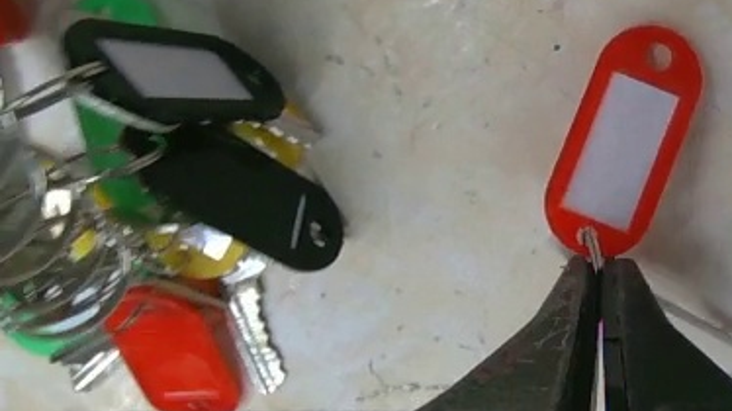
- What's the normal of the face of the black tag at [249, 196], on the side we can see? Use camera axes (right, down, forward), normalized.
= x=0.68, y=-0.21, z=-0.70
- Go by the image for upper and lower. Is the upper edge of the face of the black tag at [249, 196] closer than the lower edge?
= No.
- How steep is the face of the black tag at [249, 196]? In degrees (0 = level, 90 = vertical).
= 74 deg.
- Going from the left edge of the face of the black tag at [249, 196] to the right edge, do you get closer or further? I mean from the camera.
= Further.
